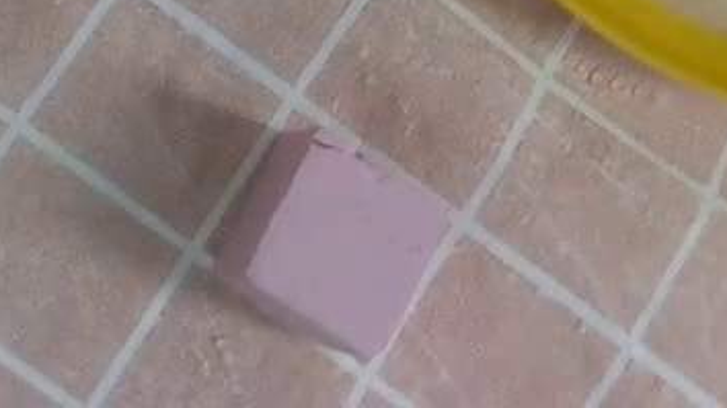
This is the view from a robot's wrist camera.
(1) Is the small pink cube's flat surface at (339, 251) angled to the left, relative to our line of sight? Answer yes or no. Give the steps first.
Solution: Normal (right, down, forward): [0.27, -0.01, -0.96]
Result: No.
